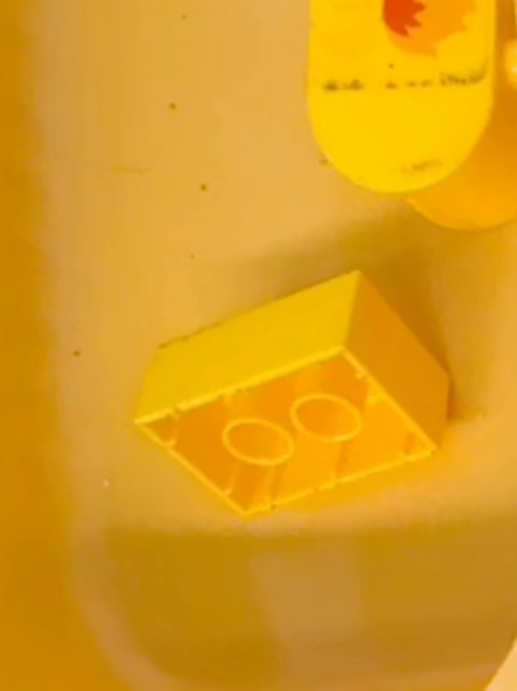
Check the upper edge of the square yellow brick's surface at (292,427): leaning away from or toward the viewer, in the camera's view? Toward
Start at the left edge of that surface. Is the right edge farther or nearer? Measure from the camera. Nearer
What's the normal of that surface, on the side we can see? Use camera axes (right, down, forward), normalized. [-0.20, 0.74, -0.65]
